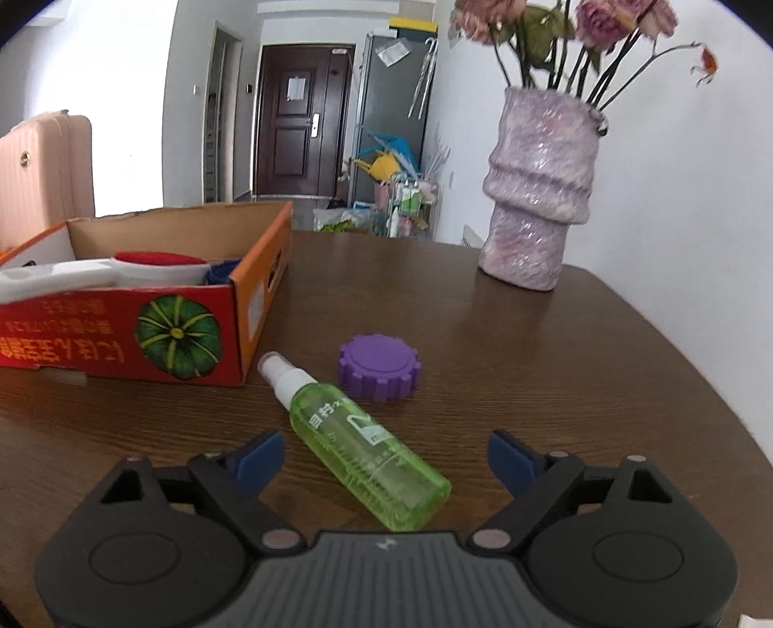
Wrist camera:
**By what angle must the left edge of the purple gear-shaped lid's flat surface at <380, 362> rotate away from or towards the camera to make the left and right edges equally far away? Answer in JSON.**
{"turn": "away", "degrees": 9}

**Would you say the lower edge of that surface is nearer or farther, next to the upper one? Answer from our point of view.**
nearer

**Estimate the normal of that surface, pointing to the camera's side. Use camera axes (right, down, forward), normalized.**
(0.11, -0.84, -0.52)

